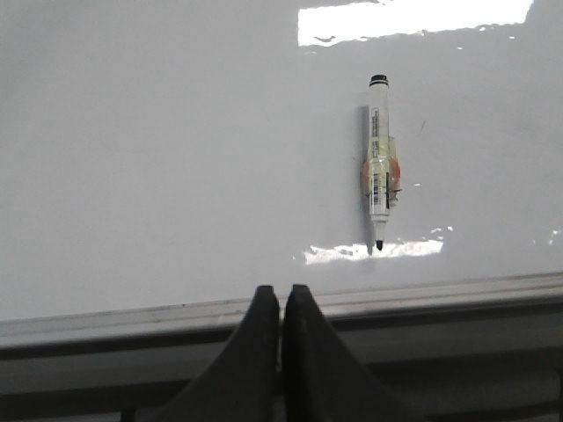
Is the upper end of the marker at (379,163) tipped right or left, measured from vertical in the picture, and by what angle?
0 degrees
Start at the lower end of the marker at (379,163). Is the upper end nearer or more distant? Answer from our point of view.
more distant
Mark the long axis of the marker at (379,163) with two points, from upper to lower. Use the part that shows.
(379,74) and (380,250)
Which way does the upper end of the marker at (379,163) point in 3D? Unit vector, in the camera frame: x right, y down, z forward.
[0.03, -0.99, 0.12]
